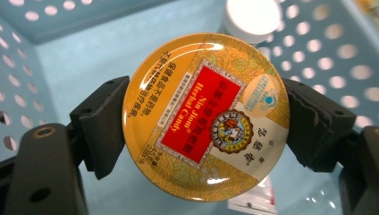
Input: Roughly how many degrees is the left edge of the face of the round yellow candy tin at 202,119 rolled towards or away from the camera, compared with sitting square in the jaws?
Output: 1° towards
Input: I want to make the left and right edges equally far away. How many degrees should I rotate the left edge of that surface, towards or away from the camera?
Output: turn it 5° away from the camera
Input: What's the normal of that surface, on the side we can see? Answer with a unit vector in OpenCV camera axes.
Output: x=0.02, y=-0.03, z=-1.00
